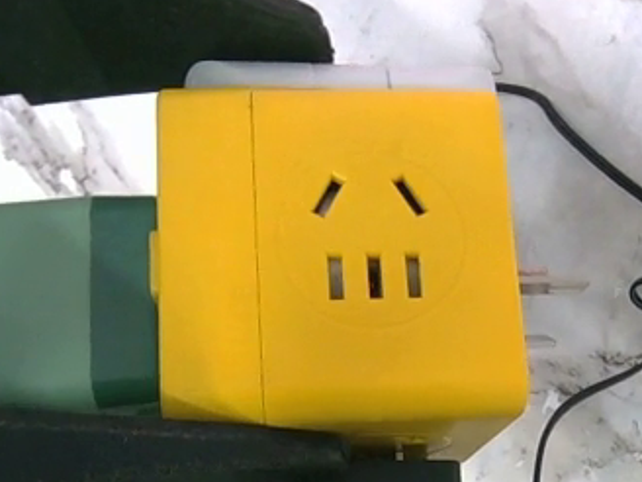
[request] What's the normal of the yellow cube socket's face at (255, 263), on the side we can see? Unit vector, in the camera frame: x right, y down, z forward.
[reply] (0.00, -0.42, -0.91)
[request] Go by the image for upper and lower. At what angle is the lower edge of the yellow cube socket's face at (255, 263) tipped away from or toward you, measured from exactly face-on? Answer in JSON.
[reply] {"direction": "toward", "degrees": 23}
